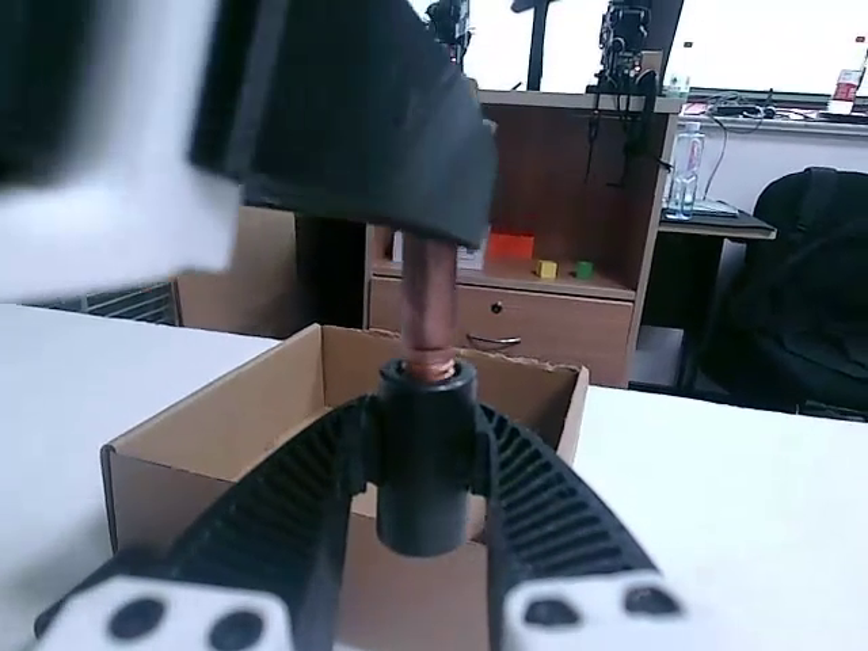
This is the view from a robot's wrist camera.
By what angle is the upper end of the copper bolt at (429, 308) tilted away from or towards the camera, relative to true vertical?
13 deg away
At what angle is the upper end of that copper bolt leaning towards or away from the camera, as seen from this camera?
6 deg towards
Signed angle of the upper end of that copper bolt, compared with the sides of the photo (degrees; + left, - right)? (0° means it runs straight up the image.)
-2
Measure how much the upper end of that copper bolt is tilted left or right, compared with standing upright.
1 deg left
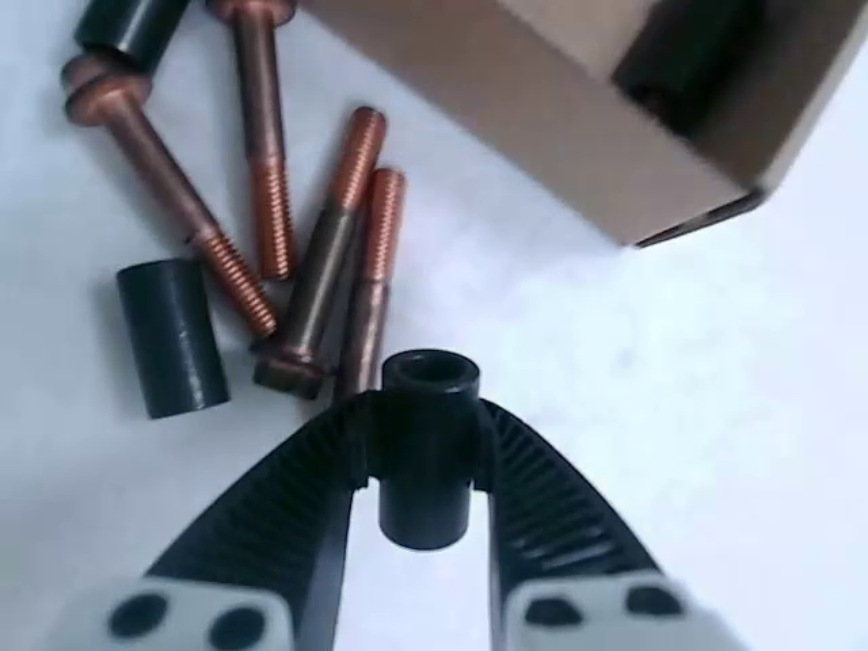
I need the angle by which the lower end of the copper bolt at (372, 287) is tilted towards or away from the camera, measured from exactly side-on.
12 deg towards
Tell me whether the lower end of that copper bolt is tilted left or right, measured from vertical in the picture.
left
